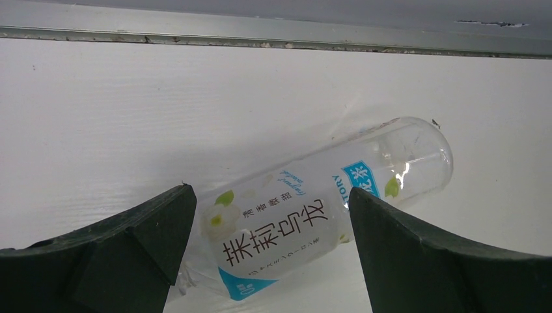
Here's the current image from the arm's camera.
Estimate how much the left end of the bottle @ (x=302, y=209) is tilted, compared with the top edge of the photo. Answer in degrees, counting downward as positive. 30
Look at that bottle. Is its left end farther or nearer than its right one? Nearer.
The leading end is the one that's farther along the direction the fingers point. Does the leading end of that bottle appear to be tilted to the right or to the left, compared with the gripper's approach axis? Right.
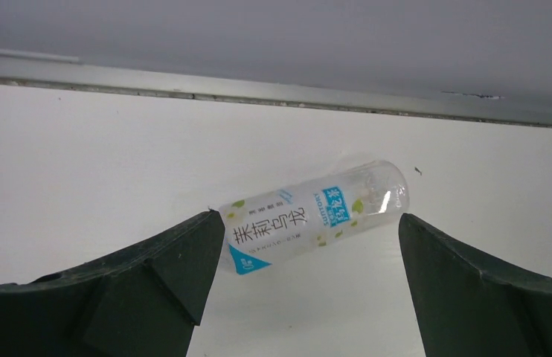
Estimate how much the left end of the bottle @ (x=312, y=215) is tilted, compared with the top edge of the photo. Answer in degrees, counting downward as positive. 20
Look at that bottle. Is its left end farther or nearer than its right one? Nearer.
